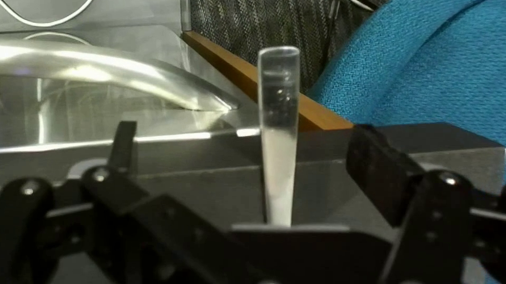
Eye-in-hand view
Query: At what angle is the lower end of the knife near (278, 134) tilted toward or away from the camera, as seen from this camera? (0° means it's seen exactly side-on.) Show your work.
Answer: Ends: lower (277, 225); upper (279, 46)
Axis, upper to lower (right, down, forward): x=0.00, y=0.92, z=0.39
Result: Away by 23°.
